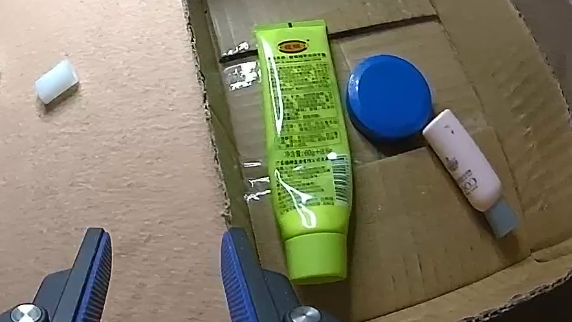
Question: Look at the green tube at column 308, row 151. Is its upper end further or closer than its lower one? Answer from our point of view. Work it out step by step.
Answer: Ends: upper column 288, row 21; lower column 318, row 283
Axis, lower to upper (right, down, forward): x=-0.08, y=-0.89, z=0.46
Result: further

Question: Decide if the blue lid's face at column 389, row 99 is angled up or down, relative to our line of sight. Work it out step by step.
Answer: Normal (right, down, forward): x=-0.01, y=-0.27, z=-0.96
Result: up

